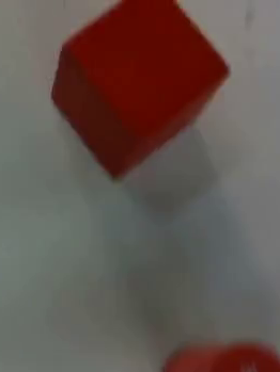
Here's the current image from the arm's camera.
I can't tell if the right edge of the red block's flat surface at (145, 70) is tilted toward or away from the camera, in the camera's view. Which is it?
Away
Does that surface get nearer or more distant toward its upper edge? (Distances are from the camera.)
More distant
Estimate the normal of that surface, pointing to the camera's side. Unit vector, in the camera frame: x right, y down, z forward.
[0.21, -0.25, -0.94]
